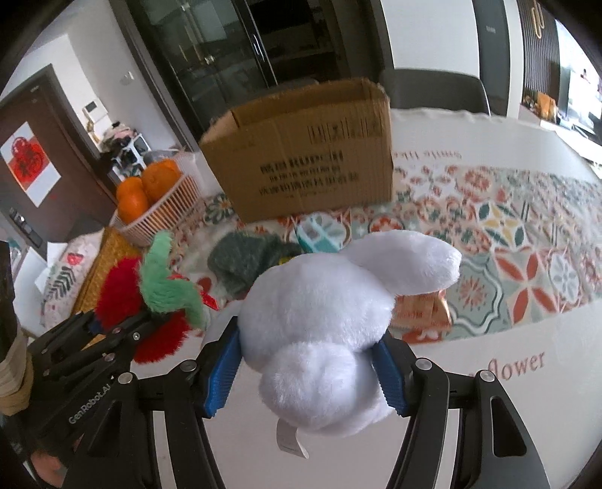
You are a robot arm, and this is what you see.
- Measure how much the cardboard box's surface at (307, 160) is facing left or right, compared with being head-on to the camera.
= left by 3 deg
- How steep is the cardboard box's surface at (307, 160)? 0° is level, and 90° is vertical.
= 90 deg
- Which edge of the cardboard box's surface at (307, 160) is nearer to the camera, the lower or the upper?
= upper
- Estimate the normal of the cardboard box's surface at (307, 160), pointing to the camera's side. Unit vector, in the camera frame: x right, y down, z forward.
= [-0.06, 0.78, -0.62]
